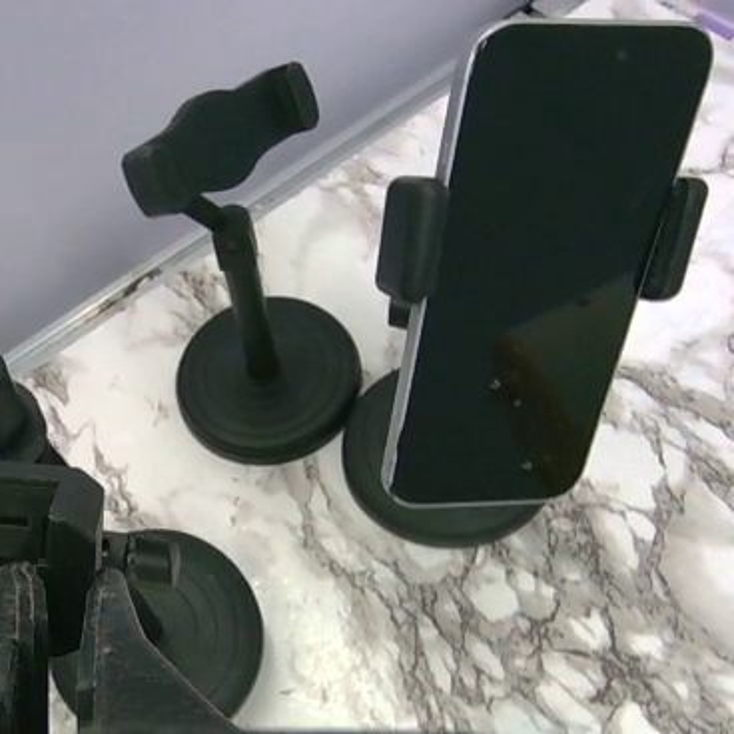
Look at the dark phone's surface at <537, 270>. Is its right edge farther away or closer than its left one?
farther away
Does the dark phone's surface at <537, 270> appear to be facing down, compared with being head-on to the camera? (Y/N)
Y
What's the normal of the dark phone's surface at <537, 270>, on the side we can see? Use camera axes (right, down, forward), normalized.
(0.36, 0.34, -0.87)
